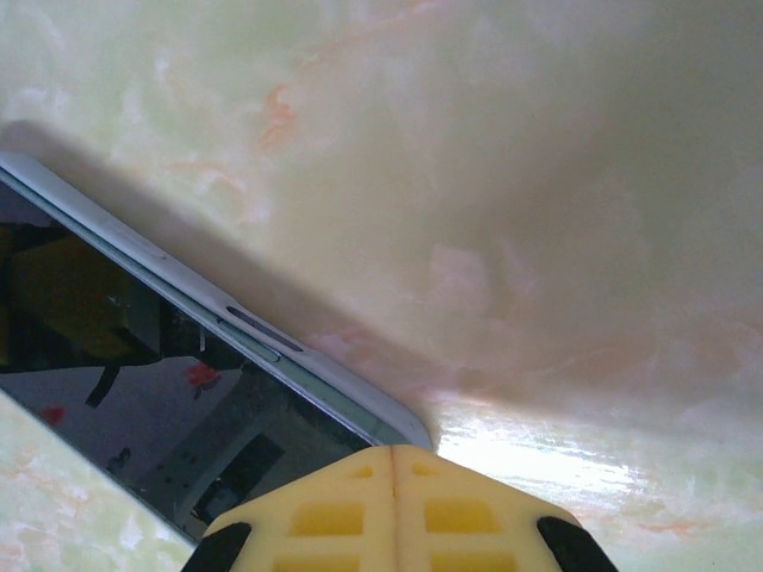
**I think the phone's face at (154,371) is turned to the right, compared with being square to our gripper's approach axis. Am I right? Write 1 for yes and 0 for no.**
0

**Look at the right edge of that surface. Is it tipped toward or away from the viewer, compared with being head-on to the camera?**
Toward.

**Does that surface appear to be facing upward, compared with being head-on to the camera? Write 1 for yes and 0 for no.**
0

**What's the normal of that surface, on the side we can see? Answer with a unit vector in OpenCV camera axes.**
x=-0.31, y=0.20, z=-0.93

